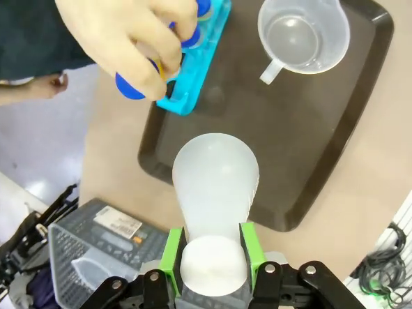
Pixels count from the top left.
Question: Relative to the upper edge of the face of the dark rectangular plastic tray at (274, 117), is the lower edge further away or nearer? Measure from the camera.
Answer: further away

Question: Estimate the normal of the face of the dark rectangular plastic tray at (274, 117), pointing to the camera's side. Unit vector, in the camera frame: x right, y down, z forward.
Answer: [-0.21, 0.32, -0.92]

